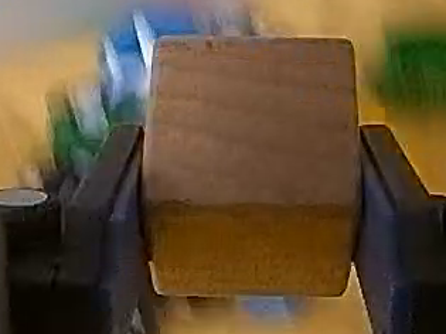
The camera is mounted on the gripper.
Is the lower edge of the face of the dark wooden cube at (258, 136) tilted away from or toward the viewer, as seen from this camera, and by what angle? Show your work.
Normal (right, down, forward): x=-0.05, y=-0.56, z=-0.82
Result: 36° toward the viewer.
